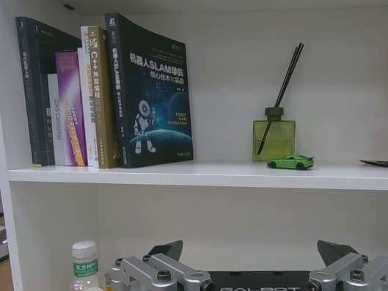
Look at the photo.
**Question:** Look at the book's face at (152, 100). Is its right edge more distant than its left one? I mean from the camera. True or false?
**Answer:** true

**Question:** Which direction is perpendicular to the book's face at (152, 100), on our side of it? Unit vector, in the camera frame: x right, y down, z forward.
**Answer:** x=0.82, y=-0.07, z=-0.57

